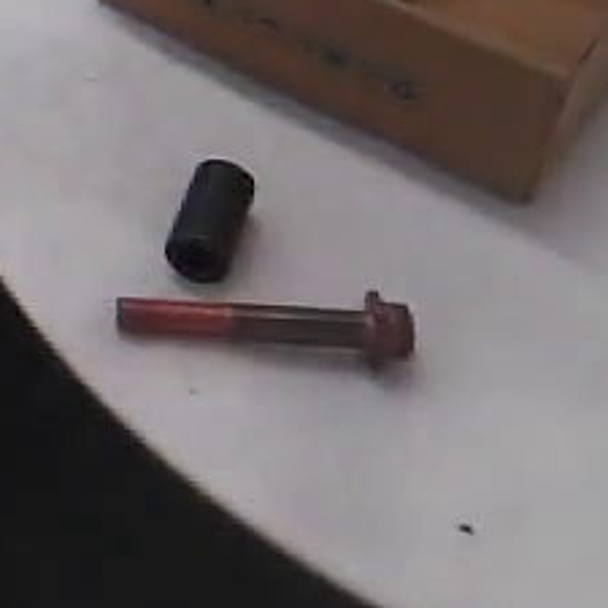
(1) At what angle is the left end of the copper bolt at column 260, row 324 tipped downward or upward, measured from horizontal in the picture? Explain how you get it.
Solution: Ends: left column 117, row 315; right column 414, row 334
Result: Up by 4°
